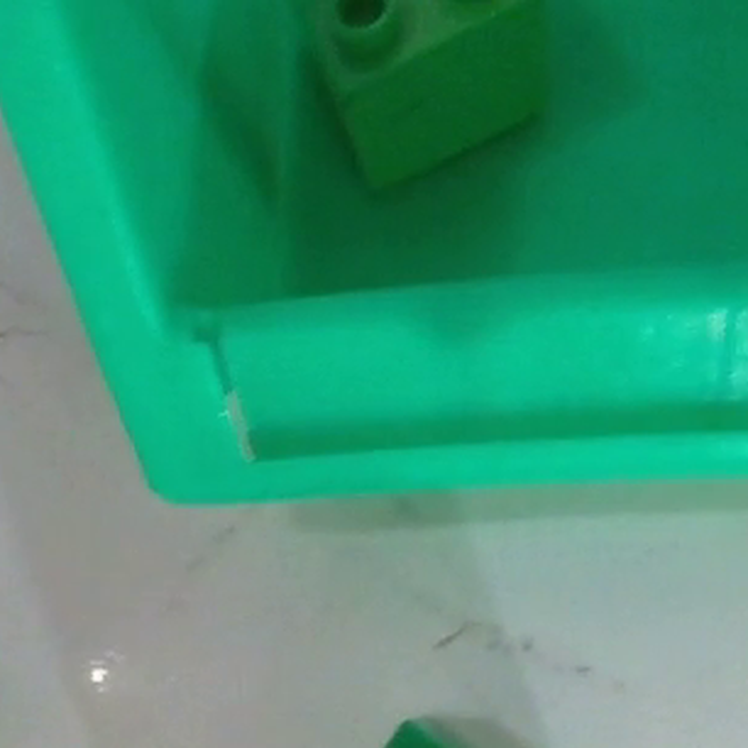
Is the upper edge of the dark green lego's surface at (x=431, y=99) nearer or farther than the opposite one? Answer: Nearer.
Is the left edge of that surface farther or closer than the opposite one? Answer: Closer.
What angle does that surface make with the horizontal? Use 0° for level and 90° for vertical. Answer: 79°.
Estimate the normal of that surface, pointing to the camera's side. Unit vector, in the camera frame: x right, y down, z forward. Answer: [0.29, 0.79, -0.53]
